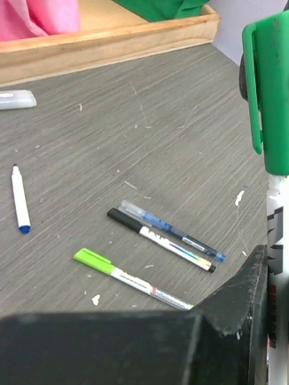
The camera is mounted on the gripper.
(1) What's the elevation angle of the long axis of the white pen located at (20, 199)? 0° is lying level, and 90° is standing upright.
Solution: 2°
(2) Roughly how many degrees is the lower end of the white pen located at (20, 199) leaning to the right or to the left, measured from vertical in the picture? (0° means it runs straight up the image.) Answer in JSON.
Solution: {"direction": "right", "degrees": 9}
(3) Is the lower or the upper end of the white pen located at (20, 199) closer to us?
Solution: the lower end
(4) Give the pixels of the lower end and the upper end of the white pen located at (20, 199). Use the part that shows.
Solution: (25, 233) and (14, 164)
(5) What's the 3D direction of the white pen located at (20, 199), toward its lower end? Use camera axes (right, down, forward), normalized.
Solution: x=0.24, y=0.80, z=-0.56
